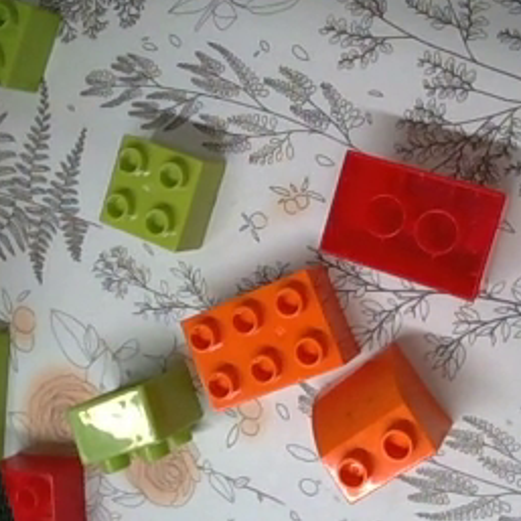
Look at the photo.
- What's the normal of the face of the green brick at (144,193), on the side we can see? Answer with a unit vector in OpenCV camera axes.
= [-0.36, 0.06, -0.93]
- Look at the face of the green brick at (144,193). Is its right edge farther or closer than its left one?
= Closer.
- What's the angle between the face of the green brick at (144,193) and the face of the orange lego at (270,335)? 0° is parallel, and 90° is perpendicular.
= 1°.
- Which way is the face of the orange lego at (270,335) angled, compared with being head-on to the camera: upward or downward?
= Down.
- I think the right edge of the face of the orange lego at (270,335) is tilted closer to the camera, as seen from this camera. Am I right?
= Yes.
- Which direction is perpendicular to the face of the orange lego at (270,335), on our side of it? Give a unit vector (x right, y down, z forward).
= [-0.36, 0.07, -0.93]
